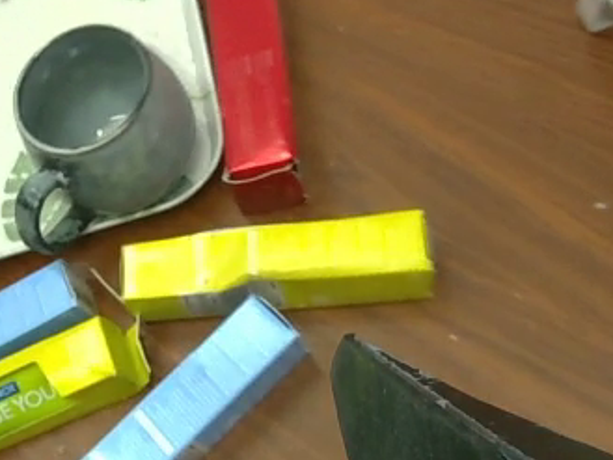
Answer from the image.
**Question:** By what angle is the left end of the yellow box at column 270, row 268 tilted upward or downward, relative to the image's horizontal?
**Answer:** Down by 6 degrees.

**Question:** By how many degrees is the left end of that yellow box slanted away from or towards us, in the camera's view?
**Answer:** Away by 7 degrees.

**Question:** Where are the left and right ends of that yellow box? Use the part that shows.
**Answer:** column 120, row 283 and column 431, row 251

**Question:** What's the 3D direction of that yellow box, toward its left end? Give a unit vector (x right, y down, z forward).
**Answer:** [-0.99, 0.11, 0.06]

